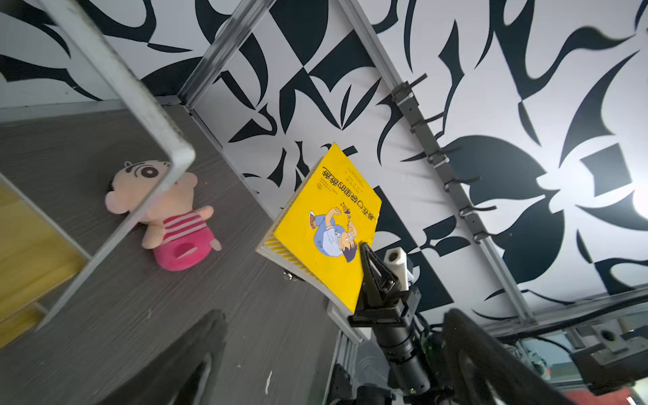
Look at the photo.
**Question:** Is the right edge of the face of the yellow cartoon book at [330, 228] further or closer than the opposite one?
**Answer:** Further.

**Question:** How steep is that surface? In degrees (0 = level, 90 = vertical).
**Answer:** 14°.

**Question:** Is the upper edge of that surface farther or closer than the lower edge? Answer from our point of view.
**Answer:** Farther.

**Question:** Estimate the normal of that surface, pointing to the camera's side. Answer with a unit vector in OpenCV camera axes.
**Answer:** (0.65, -0.37, -0.66)

